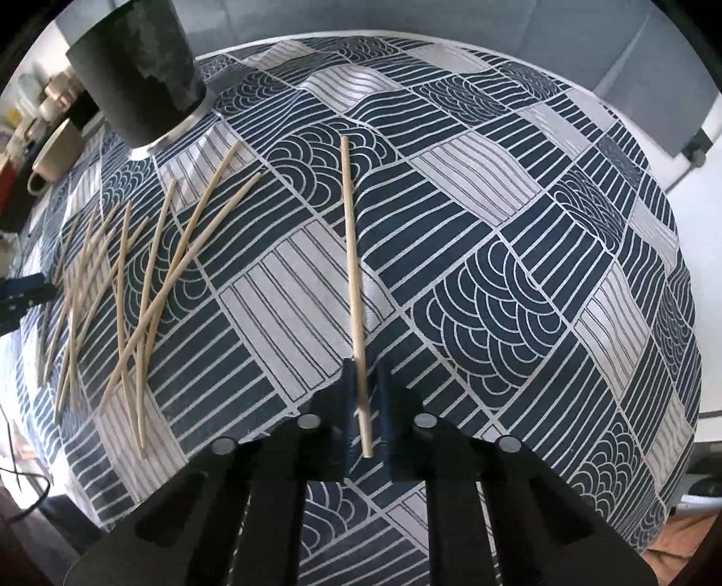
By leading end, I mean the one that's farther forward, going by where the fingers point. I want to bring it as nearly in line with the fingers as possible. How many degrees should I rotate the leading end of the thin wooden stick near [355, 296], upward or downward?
Turn it 57° down.
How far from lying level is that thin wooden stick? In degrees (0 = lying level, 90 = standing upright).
2°.
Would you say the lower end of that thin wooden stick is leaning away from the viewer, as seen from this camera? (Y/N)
N
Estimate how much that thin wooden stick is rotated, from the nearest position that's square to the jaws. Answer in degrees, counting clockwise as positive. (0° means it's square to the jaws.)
-5
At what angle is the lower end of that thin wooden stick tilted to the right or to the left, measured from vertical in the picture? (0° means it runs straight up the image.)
4° right.
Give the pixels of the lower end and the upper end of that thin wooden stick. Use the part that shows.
[367, 457] and [344, 135]
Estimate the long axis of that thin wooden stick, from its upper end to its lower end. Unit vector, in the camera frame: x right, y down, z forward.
(0.08, 0.94, -0.33)
